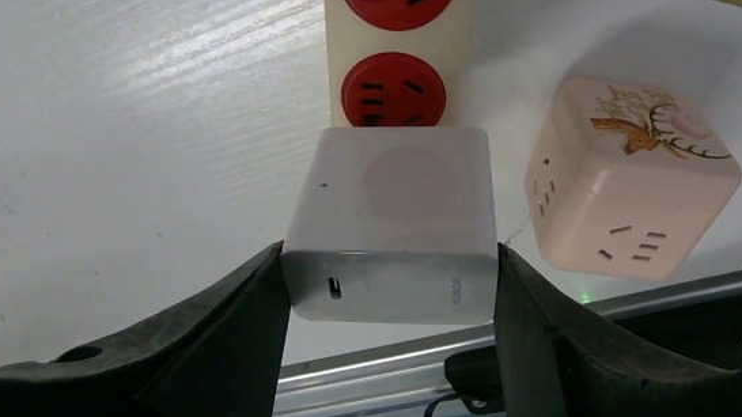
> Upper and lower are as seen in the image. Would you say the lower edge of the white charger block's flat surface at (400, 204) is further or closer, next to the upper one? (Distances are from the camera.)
closer
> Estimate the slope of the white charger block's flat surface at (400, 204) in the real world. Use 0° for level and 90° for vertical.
87°
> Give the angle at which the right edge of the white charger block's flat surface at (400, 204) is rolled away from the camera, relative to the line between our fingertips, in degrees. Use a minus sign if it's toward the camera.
-2
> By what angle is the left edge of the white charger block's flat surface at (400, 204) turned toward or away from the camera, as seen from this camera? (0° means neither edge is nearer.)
away by 4°
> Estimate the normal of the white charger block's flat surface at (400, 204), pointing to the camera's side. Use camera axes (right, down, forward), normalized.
(-0.08, -0.76, -0.64)
